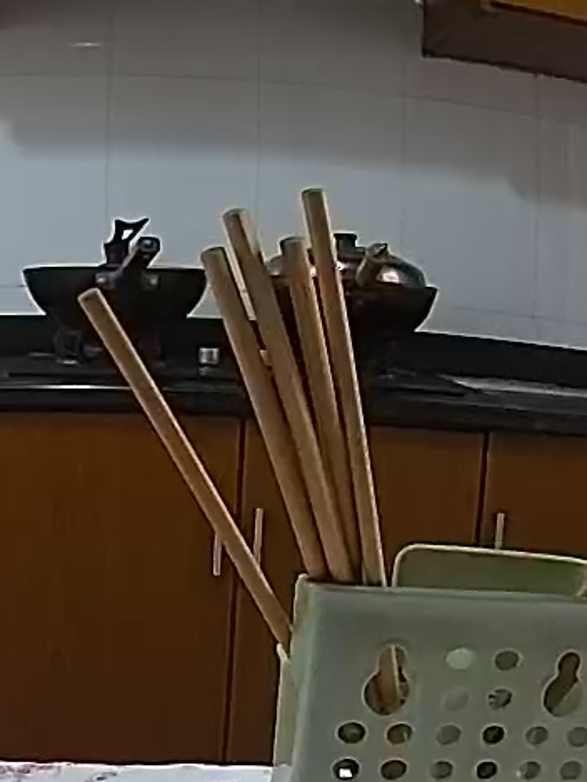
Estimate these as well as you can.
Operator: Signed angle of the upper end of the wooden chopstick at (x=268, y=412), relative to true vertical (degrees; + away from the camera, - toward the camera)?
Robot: -20
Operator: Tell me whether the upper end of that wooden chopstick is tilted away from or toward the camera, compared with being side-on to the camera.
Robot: toward
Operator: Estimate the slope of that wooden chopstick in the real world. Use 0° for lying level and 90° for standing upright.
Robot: 62°
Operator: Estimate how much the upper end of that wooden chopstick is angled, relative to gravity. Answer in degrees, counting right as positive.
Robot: -20
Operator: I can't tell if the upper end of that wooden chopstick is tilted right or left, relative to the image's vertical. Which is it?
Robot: left
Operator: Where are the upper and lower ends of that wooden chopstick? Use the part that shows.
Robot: (x=211, y=247) and (x=319, y=580)
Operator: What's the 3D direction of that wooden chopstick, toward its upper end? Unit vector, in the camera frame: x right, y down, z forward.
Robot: x=-0.26, y=-0.88, z=-0.39
